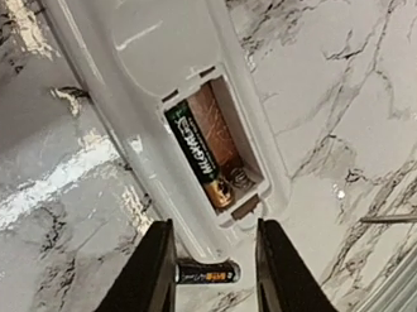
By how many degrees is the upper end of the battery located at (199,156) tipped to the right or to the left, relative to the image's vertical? To the left by 28 deg.
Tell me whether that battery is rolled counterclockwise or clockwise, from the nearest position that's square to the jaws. Counterclockwise.
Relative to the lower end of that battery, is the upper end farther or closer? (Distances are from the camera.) Closer.
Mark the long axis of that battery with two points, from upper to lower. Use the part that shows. (173,105) and (227,206)
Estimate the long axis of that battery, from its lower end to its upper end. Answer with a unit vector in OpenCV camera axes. x=-0.38, y=-0.74, z=-0.56
